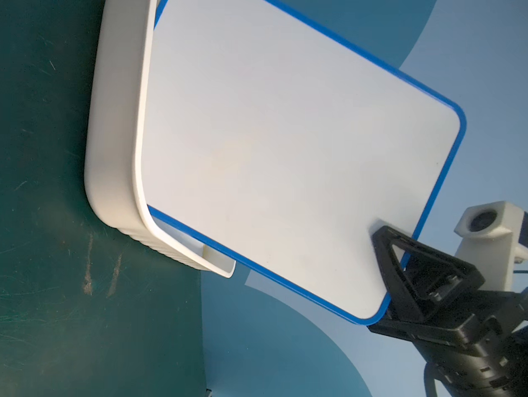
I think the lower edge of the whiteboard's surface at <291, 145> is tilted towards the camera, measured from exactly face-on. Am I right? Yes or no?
Yes.
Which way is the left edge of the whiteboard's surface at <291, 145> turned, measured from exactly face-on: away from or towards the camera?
Towards the camera.
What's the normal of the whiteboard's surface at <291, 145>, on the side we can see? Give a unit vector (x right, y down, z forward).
[0.41, -0.21, -0.89]
